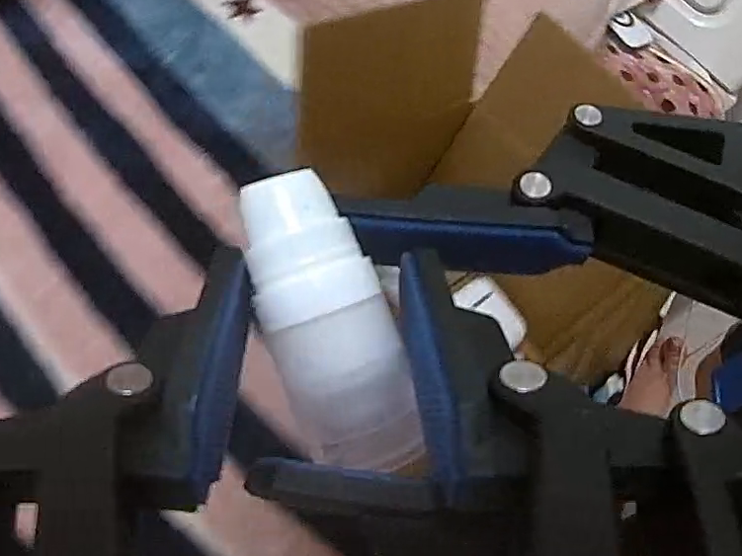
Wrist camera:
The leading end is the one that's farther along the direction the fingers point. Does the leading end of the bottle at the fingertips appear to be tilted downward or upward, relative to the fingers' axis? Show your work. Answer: Ends: upper <271, 176>; lower <388, 472>
Axis, lower to upper (right, down, forward): [-0.38, -0.92, 0.07]
Fingers: [-0.08, -0.52, 0.85]
Result: up
